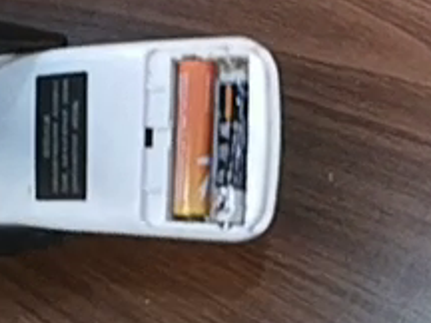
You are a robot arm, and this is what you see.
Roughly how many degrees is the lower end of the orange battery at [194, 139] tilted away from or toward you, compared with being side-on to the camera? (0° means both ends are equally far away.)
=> 5° toward me
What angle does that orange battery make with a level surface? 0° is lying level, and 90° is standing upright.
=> 19°
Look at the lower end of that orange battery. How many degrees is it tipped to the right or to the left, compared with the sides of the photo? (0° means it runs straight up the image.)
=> 2° to the left
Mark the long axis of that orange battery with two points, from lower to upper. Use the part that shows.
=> [190, 218] and [197, 60]
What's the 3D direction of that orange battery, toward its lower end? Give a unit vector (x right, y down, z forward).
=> x=-0.05, y=1.00, z=-0.05
